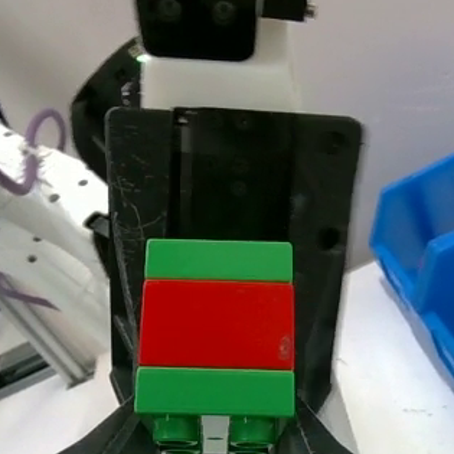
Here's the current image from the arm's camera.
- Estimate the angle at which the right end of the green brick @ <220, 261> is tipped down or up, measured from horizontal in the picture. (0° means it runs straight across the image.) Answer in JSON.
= {"direction": "down", "degrees": 2}
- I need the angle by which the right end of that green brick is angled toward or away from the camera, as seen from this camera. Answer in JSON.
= {"direction": "toward", "degrees": 2}
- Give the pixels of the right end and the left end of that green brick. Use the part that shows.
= <292, 264> and <146, 258>
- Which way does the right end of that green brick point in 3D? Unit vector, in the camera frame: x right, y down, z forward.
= [1.00, 0.04, -0.02]
